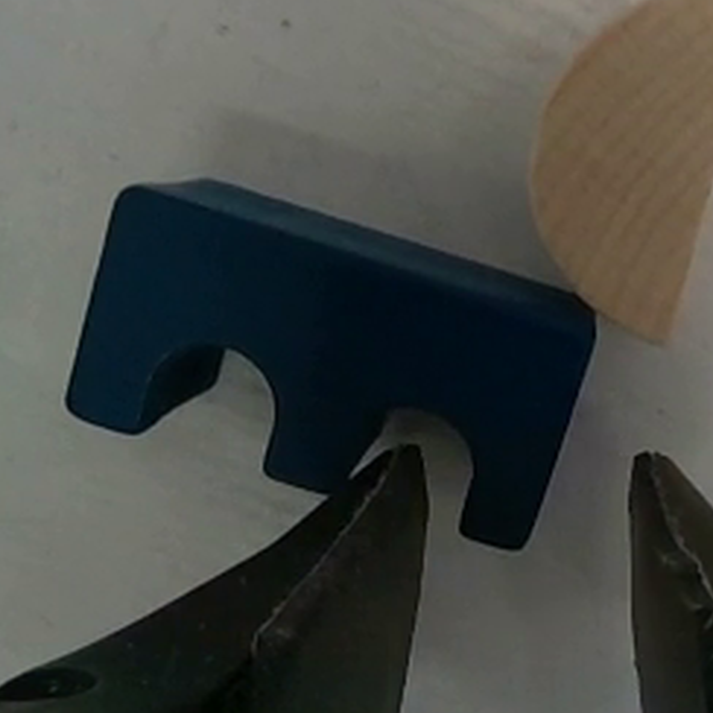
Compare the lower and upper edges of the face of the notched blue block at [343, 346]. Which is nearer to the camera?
upper
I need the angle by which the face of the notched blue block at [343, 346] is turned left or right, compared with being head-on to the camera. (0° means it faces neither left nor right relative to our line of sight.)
left by 11°
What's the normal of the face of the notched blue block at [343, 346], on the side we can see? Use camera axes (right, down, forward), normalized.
x=-0.17, y=0.25, z=-0.95
